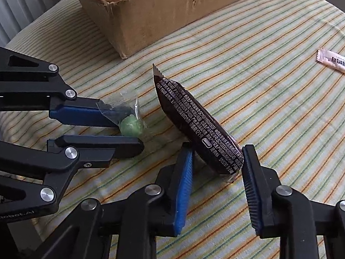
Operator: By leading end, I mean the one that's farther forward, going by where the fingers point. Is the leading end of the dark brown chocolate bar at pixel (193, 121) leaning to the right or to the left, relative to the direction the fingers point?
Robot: left
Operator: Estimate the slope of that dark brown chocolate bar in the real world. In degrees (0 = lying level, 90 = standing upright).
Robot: 0 degrees
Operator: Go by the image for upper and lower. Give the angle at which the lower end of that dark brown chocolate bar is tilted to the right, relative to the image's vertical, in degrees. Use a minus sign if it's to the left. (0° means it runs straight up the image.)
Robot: 40
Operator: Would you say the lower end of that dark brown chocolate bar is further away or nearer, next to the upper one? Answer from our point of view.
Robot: nearer
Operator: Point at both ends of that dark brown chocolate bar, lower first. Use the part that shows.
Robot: (238, 172) and (150, 67)
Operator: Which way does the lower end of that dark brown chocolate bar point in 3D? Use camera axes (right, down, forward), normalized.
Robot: x=0.55, y=0.72, z=-0.42
